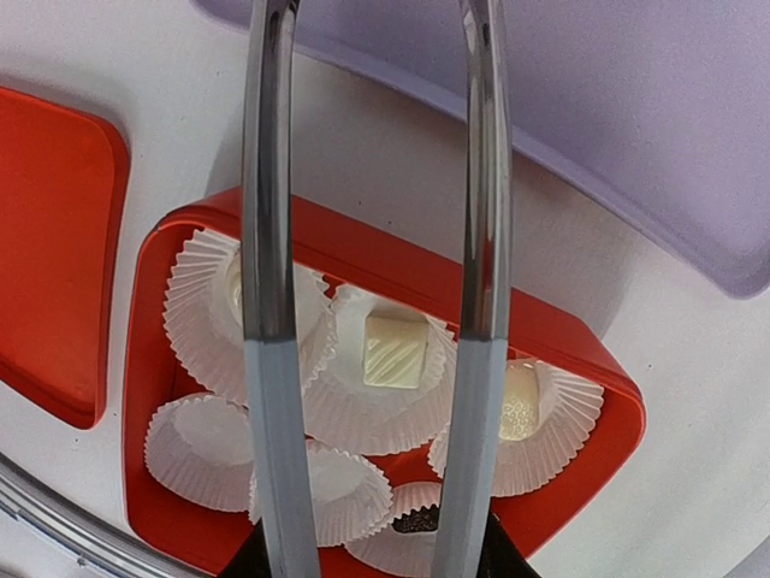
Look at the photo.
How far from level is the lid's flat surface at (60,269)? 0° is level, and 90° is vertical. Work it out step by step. Normal (right, down, forward): [-0.03, 0.36, -0.93]
Up: [-0.03, 0.36, -0.93]
Result: 0 degrees
